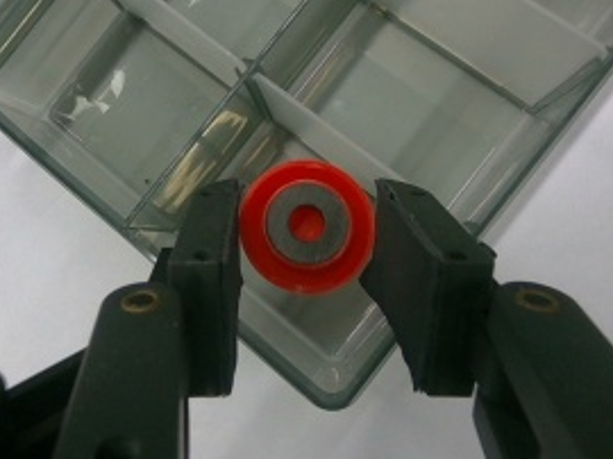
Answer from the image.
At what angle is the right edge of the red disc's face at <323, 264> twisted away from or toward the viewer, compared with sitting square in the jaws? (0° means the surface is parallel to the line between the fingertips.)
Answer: 3° toward the viewer
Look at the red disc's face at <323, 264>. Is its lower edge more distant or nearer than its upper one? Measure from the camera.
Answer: more distant
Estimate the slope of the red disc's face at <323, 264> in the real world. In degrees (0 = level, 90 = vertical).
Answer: 13°
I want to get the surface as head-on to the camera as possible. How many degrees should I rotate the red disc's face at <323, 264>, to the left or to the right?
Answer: turn it 3° to the left
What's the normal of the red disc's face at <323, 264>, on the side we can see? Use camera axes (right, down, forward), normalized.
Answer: x=0.02, y=0.19, z=-0.98
